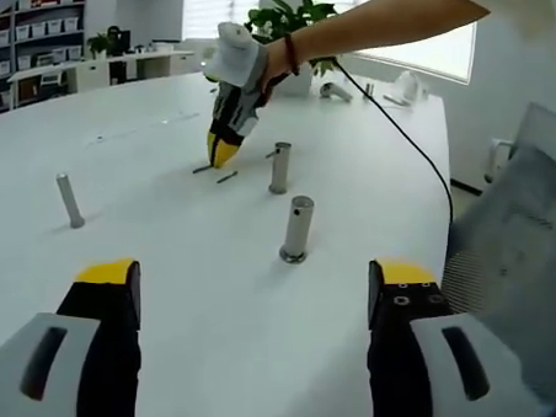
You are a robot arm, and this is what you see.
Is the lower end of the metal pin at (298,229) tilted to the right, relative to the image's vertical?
no
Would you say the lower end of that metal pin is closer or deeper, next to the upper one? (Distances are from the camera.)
deeper
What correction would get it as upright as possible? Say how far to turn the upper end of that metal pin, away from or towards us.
0°
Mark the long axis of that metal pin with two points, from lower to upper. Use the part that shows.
(291,263) and (303,195)
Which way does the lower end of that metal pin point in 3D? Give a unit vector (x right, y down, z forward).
x=-0.09, y=0.80, z=0.59
